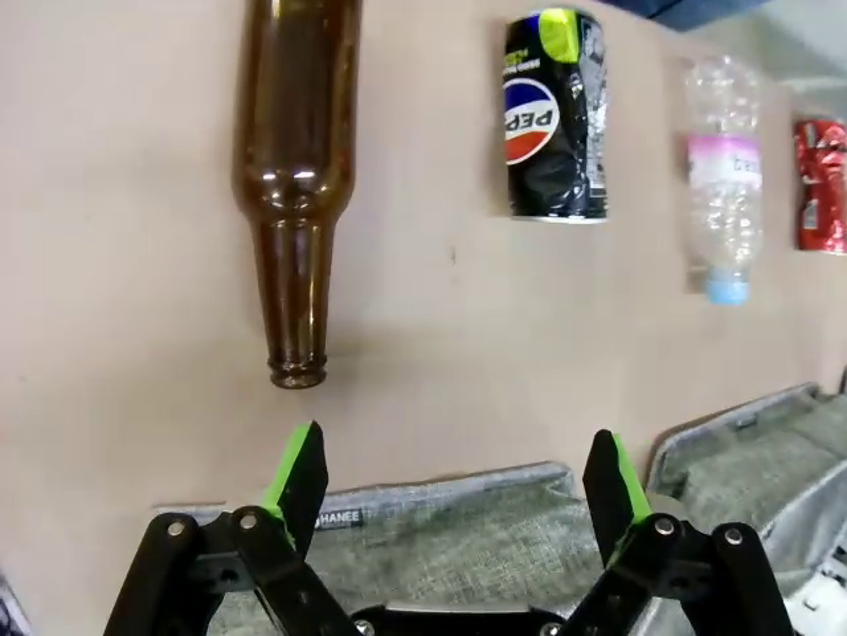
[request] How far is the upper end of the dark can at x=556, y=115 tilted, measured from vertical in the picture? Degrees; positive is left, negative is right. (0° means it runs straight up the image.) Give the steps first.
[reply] Ends: upper x=553, y=8; lower x=554, y=222
Result: 0
